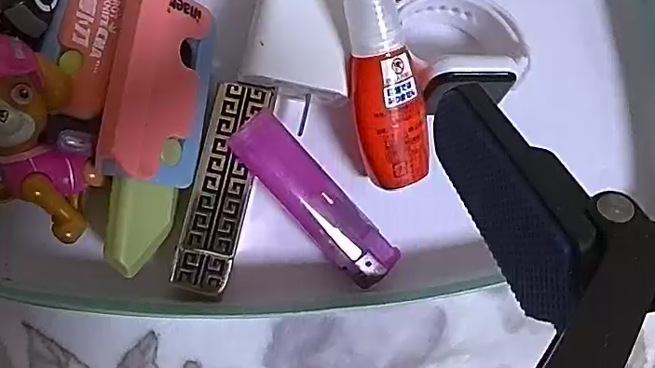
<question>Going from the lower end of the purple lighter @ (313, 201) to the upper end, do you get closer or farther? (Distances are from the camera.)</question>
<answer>Closer</answer>
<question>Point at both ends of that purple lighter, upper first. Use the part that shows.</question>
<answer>(244, 122) and (384, 277)</answer>
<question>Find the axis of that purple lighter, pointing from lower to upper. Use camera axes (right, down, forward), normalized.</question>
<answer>(-0.62, -0.72, -0.32)</answer>
